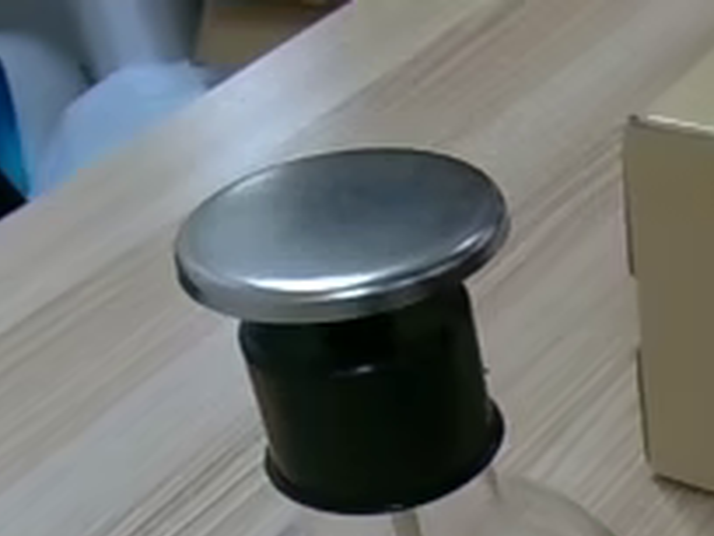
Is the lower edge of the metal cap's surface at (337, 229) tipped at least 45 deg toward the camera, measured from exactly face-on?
yes
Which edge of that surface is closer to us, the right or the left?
the right edge
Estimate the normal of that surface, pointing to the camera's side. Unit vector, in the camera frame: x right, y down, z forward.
x=-0.18, y=-0.87, z=-0.46
